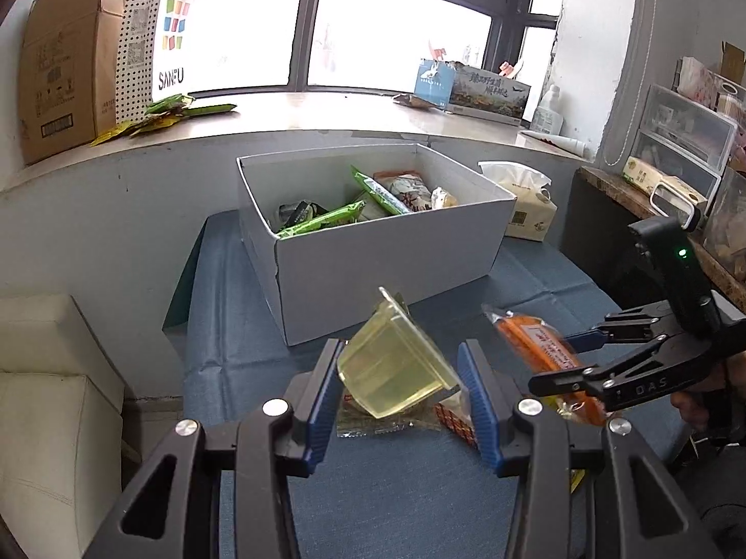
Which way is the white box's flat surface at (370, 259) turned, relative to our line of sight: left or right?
Right
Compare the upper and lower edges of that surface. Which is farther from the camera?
The lower edge
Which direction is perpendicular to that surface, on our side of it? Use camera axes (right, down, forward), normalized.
(0.51, 0.59, -0.63)
